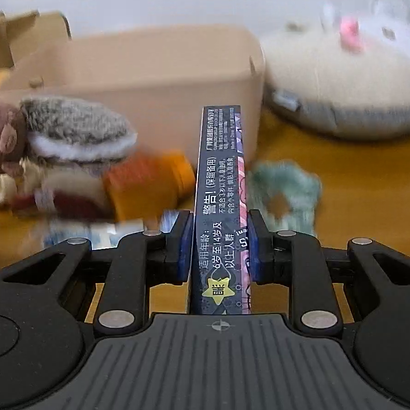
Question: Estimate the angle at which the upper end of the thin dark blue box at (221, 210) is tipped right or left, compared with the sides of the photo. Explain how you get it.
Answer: Ends: upper (222, 105); lower (221, 315)
Result: 0°

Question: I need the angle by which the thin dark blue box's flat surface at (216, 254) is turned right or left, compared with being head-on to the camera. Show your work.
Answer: Normal (right, down, forward): (-0.10, -0.67, -0.74)
Result: left by 5°

